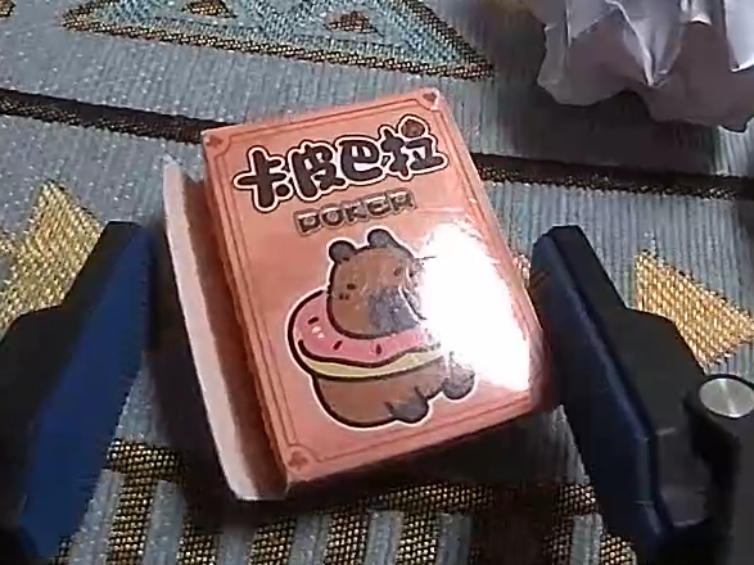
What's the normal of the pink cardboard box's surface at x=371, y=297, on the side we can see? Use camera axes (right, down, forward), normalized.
x=0.09, y=-0.32, z=-0.94
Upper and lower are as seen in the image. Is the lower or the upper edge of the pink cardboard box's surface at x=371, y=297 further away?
Upper
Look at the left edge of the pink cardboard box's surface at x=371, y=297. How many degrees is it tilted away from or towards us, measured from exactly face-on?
Towards by 5°
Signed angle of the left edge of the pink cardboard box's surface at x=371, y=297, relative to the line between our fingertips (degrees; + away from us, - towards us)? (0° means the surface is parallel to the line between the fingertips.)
-2
